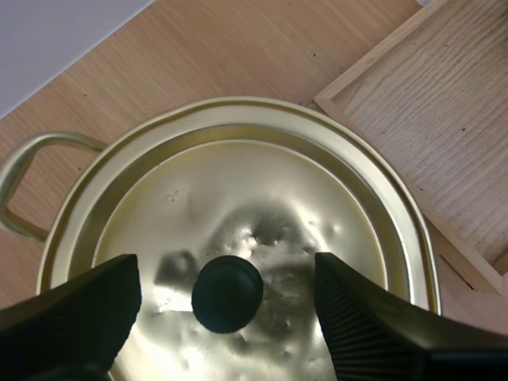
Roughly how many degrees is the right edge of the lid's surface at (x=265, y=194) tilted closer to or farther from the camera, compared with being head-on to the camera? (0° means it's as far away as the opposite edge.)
closer by 1°
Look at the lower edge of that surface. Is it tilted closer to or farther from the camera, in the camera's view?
closer
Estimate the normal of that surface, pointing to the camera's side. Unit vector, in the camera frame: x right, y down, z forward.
(-0.05, -0.22, -0.97)
